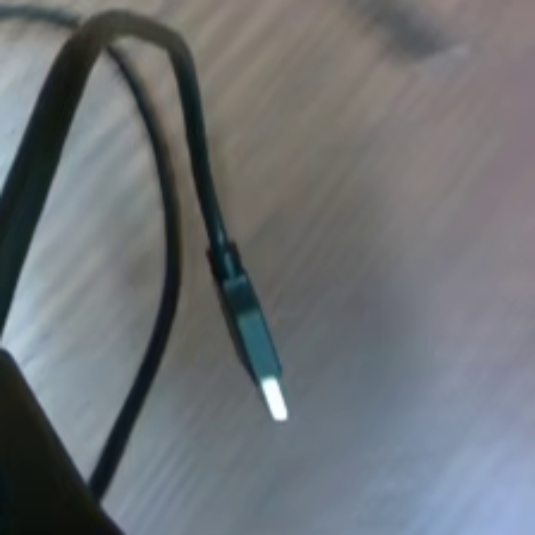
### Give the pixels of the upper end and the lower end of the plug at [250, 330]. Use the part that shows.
[220, 246] and [283, 421]

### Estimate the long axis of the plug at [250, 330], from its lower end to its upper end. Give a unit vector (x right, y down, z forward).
x=-0.31, y=-0.94, z=-0.16

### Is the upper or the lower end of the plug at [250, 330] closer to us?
the upper end

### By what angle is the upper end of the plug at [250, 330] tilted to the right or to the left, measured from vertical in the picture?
to the left by 20 degrees

